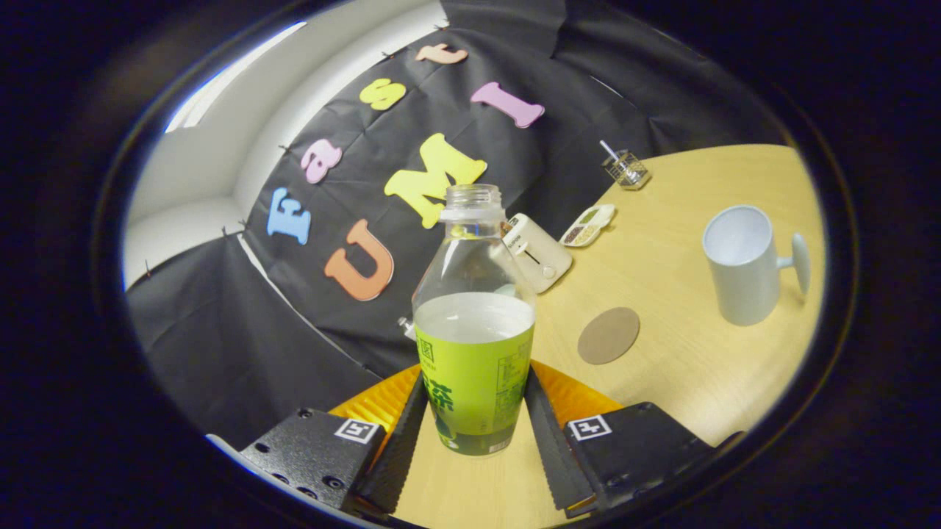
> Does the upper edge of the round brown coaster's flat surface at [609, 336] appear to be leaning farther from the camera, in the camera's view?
yes
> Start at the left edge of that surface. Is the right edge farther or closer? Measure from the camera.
closer
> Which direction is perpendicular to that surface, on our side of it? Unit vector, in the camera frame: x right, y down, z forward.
(-0.75, -0.65, -0.06)
